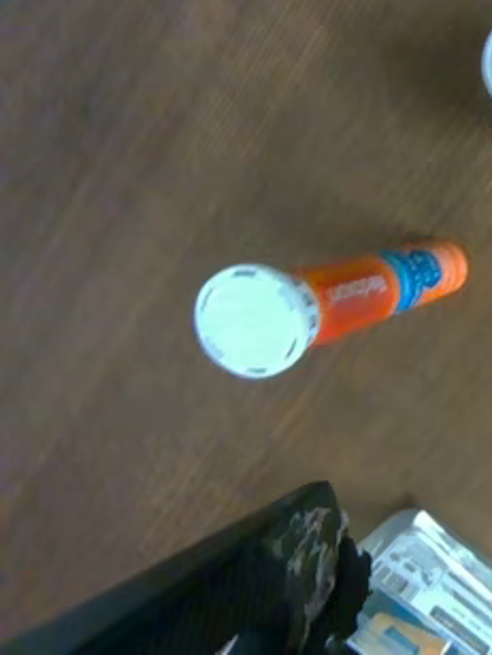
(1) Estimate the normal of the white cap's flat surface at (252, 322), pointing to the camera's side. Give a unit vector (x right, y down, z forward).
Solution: x=-0.54, y=0.22, z=-0.81
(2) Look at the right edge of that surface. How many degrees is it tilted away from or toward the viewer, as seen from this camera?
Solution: 34 deg toward
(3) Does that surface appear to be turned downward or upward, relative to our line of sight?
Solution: Down
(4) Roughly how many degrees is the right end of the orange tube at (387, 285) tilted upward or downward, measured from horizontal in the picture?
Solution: 19 deg up
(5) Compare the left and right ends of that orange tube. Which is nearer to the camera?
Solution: Left
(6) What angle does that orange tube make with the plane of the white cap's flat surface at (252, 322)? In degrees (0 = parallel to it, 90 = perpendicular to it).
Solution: 87 deg
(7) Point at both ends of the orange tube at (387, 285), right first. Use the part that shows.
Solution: (465, 258) and (302, 313)
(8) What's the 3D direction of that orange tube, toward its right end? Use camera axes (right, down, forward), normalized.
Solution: x=0.58, y=-0.21, z=0.78
